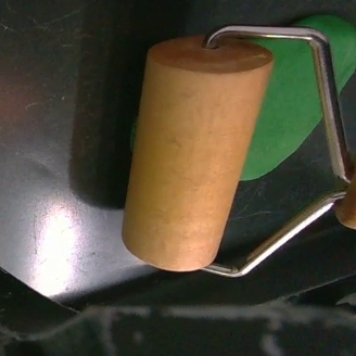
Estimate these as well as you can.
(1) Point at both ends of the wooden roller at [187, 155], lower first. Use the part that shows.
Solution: [168, 269] and [207, 36]
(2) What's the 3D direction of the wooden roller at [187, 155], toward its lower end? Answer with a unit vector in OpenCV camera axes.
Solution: x=-0.12, y=0.87, z=0.48
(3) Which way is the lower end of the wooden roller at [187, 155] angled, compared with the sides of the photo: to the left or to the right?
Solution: left
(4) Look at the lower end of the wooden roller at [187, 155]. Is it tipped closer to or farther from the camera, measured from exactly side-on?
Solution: farther
